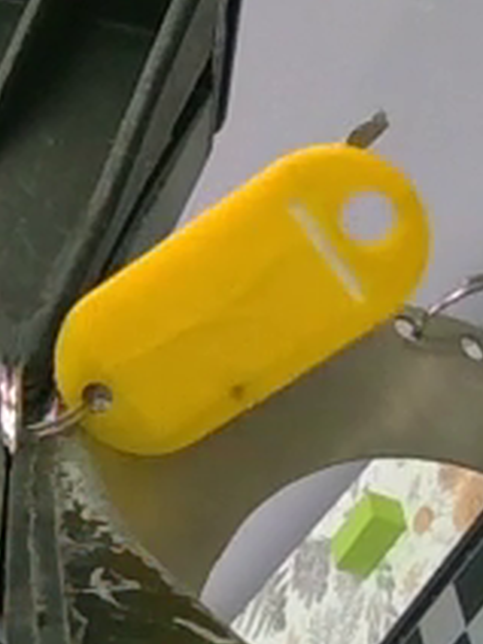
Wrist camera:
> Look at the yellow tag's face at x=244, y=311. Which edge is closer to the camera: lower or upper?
The upper edge
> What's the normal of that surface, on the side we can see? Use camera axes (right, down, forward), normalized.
x=-0.01, y=0.32, z=-0.95
